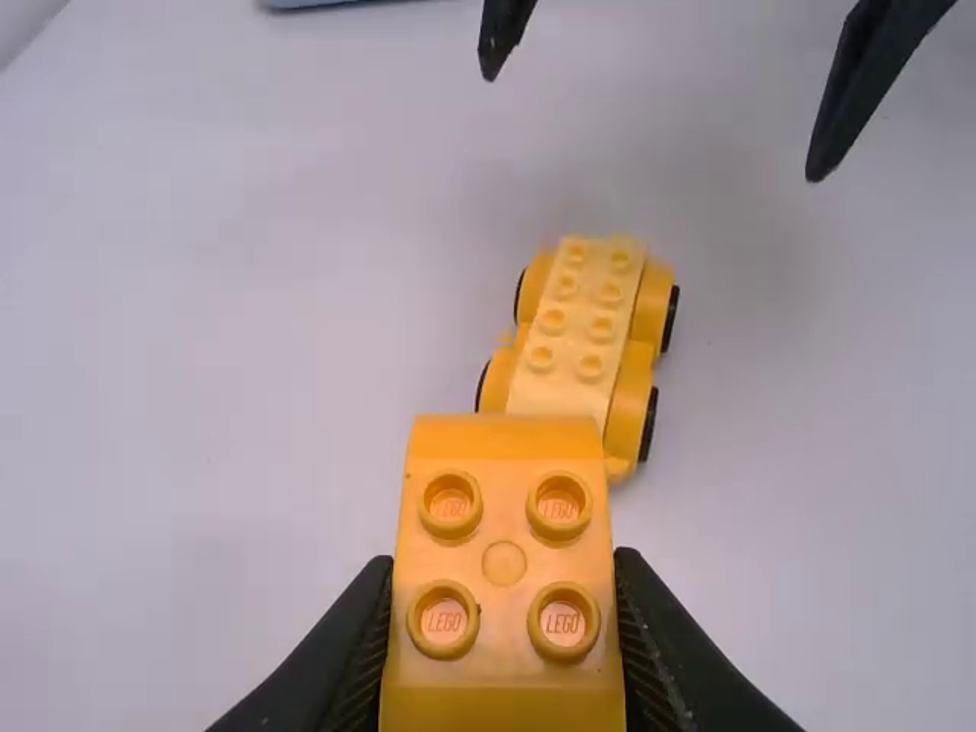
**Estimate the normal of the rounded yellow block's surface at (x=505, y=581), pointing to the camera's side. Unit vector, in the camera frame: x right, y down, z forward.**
(-0.04, -0.55, -0.83)

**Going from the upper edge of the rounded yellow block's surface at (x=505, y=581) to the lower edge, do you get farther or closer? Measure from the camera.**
Closer

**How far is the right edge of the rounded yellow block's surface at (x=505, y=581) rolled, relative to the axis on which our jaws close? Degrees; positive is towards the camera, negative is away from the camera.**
1

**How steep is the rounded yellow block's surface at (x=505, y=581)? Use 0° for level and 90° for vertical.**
5 degrees

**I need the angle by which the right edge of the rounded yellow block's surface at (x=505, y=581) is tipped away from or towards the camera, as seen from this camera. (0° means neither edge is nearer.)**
Towards the camera by 1 degree

